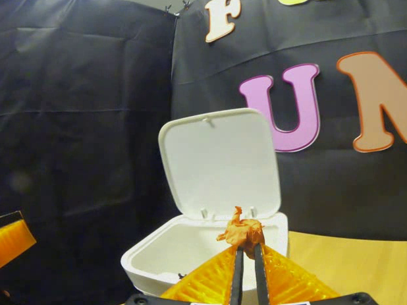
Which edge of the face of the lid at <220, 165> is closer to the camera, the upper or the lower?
The upper edge.
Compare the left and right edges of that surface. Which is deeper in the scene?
The left edge.
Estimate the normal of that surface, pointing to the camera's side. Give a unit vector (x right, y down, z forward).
x=-0.43, y=0.18, z=-0.89
